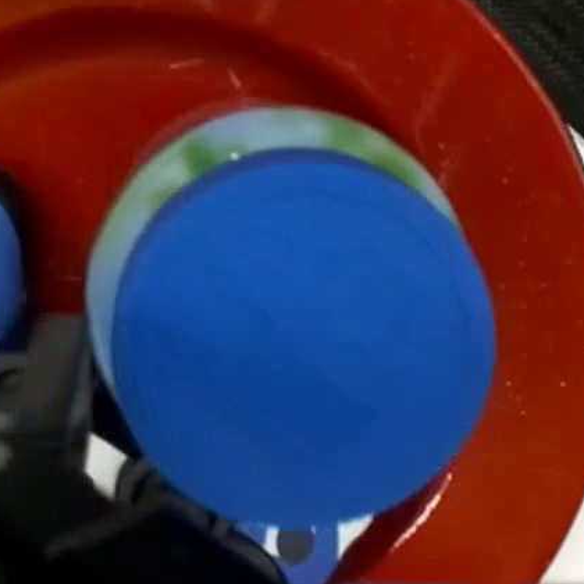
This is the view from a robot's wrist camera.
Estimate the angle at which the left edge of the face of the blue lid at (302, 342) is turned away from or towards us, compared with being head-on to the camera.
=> towards us by 4 deg
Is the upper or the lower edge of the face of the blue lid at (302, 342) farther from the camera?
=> the lower edge
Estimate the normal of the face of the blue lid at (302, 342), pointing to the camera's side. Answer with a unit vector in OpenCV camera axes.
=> (0.05, 0.26, -0.96)
